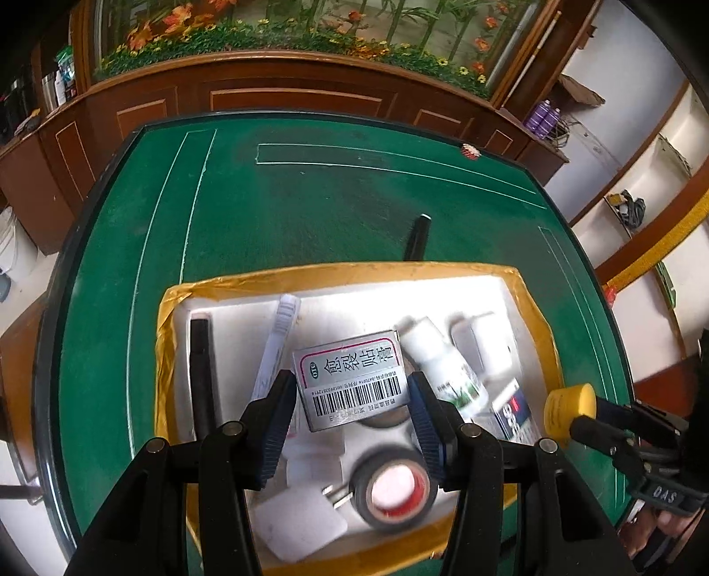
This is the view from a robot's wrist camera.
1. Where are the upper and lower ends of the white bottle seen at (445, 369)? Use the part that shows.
(410, 326) and (480, 412)
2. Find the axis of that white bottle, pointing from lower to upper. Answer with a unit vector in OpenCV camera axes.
[-0.62, -0.73, 0.28]
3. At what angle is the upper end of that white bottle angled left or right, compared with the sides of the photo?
39 degrees left.
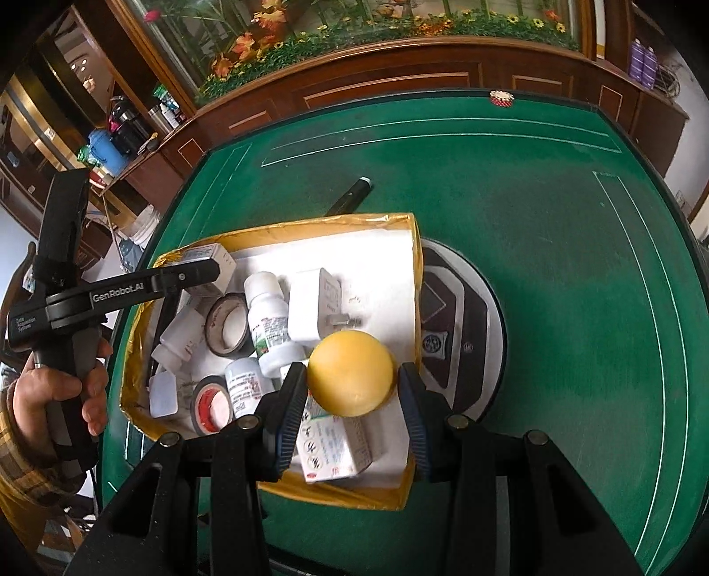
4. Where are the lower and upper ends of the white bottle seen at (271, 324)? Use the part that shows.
(284, 375) and (260, 272)
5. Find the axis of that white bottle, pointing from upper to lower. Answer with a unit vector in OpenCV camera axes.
[0.35, 0.77, -0.53]
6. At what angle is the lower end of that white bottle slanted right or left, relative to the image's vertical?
13 degrees right.
